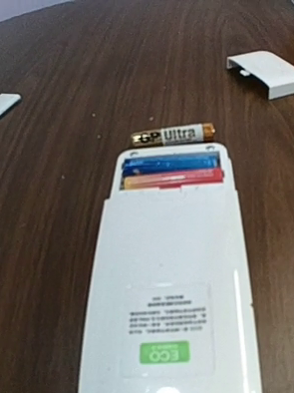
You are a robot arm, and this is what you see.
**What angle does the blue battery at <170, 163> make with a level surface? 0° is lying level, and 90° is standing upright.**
0 degrees

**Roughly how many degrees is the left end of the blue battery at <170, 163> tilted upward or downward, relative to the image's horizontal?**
Downward by 5 degrees

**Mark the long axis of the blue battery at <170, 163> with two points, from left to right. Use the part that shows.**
<122, 168> and <219, 159>

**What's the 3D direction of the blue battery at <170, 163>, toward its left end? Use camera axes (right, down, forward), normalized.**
[-0.98, 0.09, 0.17]

